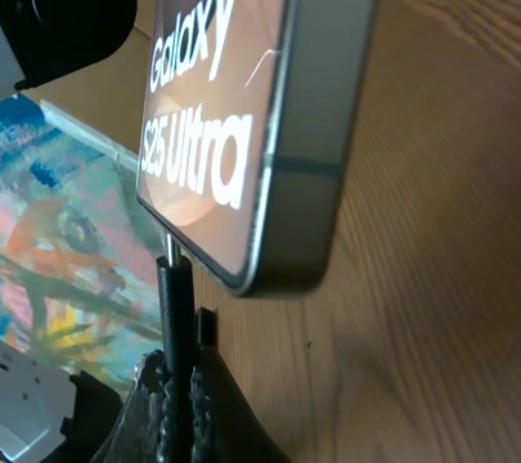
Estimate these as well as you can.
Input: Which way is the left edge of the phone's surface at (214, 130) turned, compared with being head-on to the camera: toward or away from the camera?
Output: away
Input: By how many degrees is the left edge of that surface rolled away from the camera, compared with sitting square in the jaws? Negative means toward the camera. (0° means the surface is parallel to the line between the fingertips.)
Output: 75
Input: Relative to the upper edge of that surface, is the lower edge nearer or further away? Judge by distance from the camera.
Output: nearer
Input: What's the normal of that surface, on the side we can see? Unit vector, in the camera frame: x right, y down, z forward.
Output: x=-0.90, y=-0.08, z=-0.44
